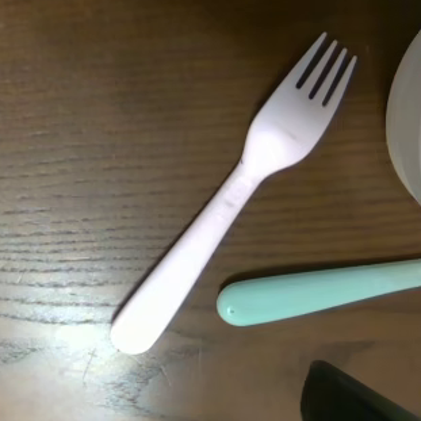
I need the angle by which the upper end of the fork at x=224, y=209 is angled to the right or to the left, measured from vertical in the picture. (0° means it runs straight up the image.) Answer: 37° to the right.
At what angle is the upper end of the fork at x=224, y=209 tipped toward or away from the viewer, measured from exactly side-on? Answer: 12° toward the viewer.
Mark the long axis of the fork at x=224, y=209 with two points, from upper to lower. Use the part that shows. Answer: x=347, y=47 and x=117, y=348
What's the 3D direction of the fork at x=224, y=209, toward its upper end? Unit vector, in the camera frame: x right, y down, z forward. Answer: [0.58, -0.79, -0.20]
